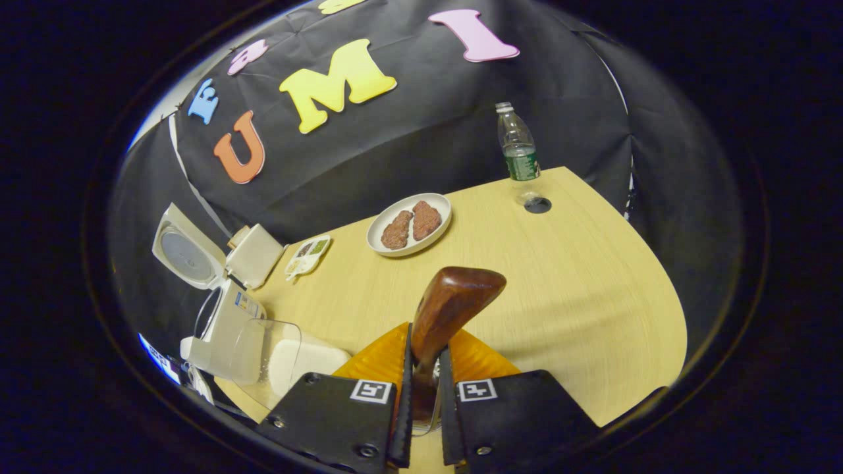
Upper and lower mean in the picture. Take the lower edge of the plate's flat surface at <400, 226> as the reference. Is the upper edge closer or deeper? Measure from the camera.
deeper
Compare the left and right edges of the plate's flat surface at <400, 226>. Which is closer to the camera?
the right edge
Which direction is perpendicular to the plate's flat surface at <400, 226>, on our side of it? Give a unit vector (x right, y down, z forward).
x=-0.42, y=-0.67, z=-0.61
